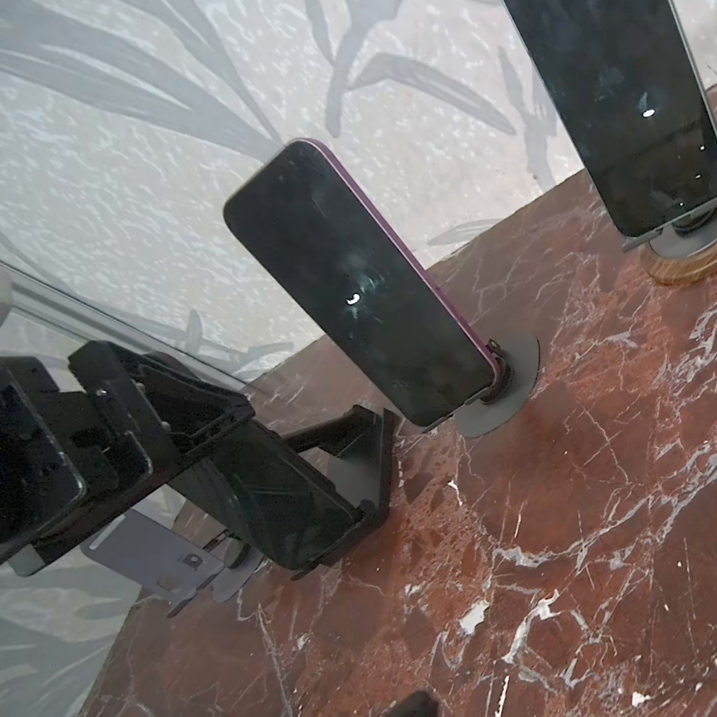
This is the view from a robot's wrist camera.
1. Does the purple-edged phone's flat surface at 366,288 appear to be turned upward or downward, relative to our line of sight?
Downward.
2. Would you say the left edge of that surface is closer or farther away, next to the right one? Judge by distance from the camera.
Farther away.
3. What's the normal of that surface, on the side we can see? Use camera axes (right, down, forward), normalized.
(-0.47, 0.38, -0.80)
